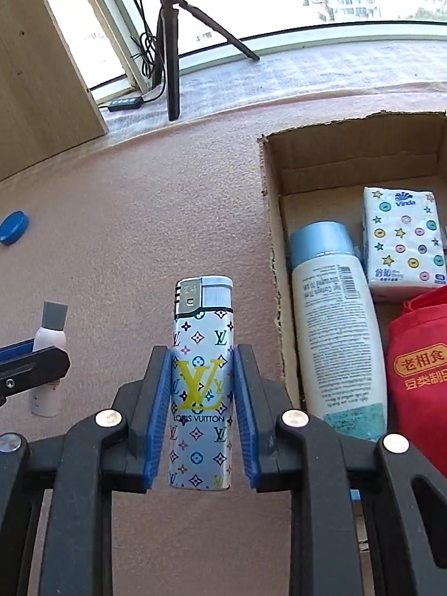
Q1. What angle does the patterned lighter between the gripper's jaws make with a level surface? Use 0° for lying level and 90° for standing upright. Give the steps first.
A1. Ends: lower (201,489); upper (204,276)
Axis, upper to lower (right, down, forward): (0.00, 0.97, -0.23)
Up: (-0.25, -0.46, -0.85)
Result: 15 degrees.

